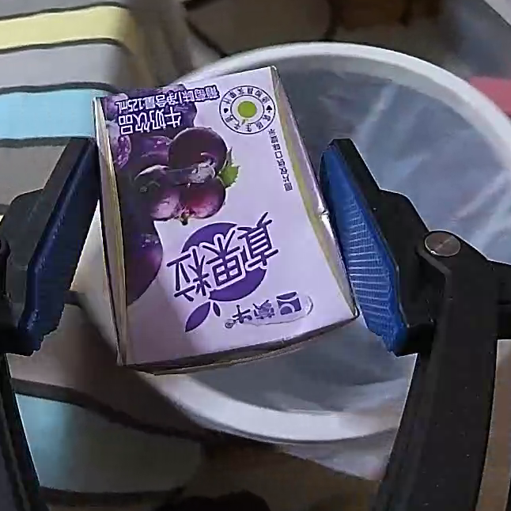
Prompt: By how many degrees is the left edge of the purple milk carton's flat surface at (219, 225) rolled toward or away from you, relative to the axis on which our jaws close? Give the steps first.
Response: Normal (right, down, forward): x=0.02, y=-0.25, z=-0.97
Line between the fingertips: x=0.99, y=-0.02, z=0.11
Result: 4 deg away

